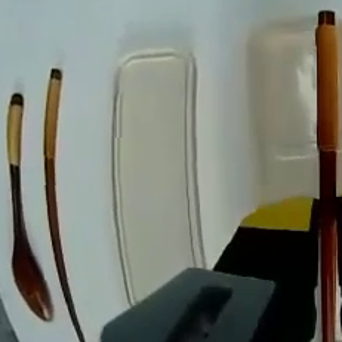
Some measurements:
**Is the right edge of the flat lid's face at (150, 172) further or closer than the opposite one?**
closer

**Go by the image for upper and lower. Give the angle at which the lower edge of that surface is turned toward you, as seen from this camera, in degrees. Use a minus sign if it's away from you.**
-1

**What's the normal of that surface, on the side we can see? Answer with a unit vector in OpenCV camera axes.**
x=-0.45, y=0.01, z=-0.89

